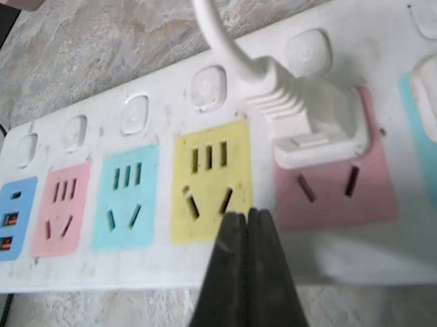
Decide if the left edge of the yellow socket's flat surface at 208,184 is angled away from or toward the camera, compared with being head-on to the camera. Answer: away
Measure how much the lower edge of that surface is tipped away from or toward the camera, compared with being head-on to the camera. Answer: 6° toward
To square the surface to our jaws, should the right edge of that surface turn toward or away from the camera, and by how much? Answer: turn it 32° away from the camera
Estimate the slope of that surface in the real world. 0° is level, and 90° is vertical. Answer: 3°
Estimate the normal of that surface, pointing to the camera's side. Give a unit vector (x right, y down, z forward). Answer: [-0.57, -0.13, -0.81]
